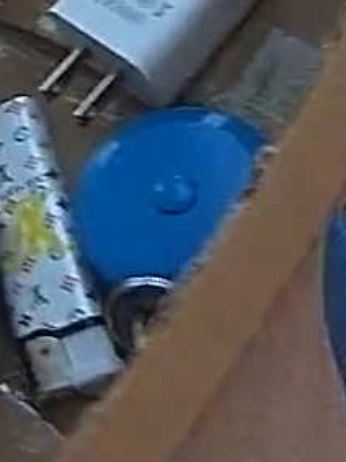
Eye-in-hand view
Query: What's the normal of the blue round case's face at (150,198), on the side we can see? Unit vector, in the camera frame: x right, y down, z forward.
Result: (-0.28, -0.38, -0.88)
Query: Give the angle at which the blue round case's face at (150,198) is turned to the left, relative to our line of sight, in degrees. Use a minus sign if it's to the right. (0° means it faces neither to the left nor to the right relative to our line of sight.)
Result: 19
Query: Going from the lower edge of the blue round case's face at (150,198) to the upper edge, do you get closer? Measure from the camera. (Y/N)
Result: N
